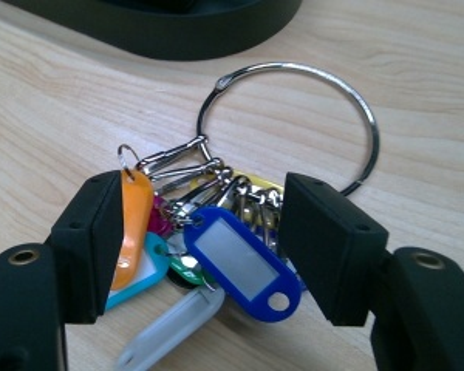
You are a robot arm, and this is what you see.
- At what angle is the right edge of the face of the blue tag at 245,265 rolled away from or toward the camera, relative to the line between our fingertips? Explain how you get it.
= Normal (right, down, forward): x=-0.04, y=-0.07, z=-1.00
Line between the fingertips: x=0.98, y=0.01, z=0.18
Result: Toward the camera by 13°
